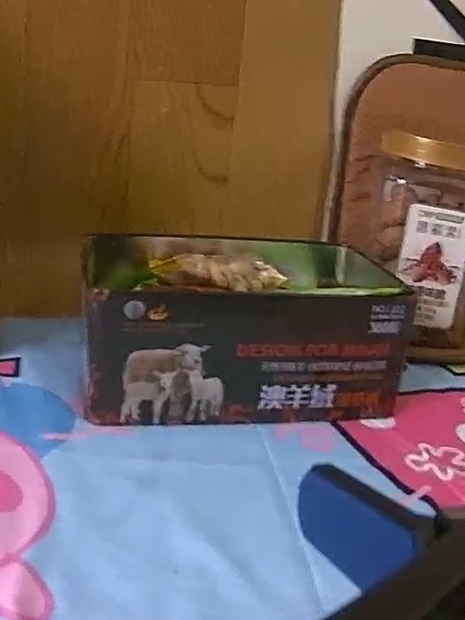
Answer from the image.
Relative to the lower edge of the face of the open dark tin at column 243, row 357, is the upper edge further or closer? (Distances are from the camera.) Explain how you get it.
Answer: Normal (right, down, forward): (0.25, 0.34, -0.91)
Result: closer
